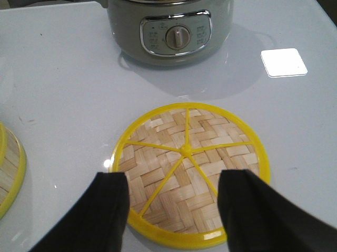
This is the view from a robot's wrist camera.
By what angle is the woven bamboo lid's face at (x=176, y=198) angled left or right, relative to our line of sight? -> Left by 6°
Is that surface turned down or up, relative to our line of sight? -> Up
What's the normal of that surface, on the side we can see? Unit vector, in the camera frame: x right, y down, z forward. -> (-0.13, -0.43, -0.89)
